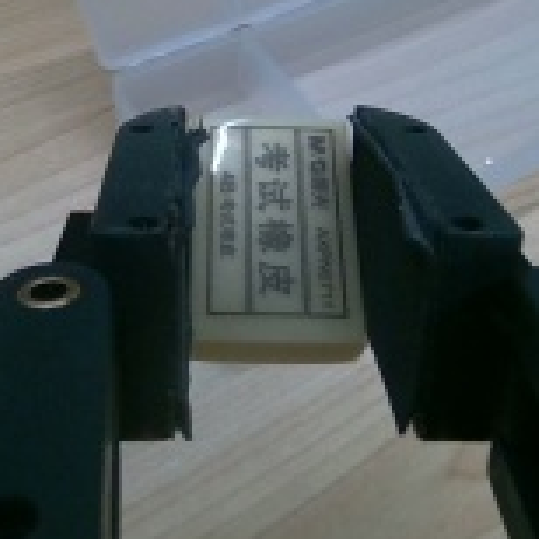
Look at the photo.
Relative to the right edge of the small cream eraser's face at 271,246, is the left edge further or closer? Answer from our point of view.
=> closer
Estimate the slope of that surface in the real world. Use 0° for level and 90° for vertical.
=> 4°
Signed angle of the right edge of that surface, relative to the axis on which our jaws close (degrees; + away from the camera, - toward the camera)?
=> 3
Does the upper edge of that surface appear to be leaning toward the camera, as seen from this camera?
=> nope
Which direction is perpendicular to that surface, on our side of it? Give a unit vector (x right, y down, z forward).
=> [0.13, -0.43, -0.89]
